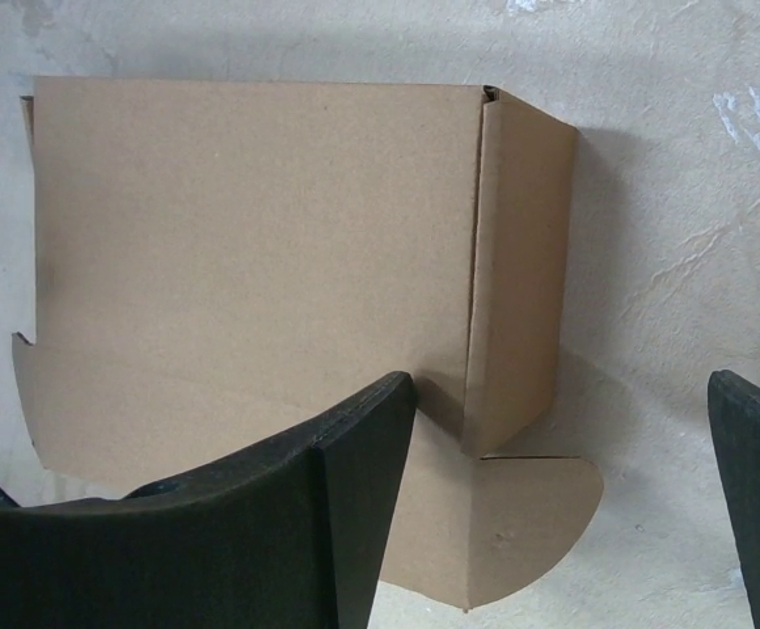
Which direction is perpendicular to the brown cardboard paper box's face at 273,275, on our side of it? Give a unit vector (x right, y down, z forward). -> (-0.60, 0.14, -0.79)
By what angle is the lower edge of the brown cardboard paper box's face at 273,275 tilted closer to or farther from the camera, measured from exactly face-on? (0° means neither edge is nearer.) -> 7° farther.
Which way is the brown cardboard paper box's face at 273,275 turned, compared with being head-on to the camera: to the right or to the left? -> Left.
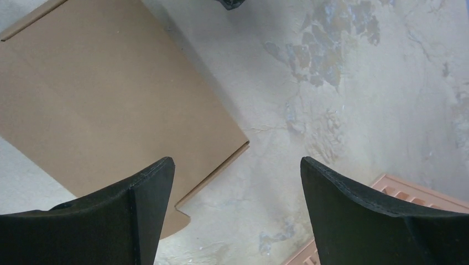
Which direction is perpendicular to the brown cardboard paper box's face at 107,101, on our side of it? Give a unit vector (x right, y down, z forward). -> (0.30, 0.16, -0.94)
